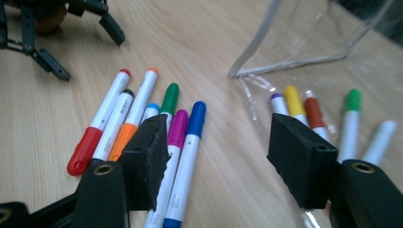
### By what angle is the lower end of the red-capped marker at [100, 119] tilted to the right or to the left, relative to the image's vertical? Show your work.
Ends: lower [72, 175]; upper [125, 69]
Result: left by 26°

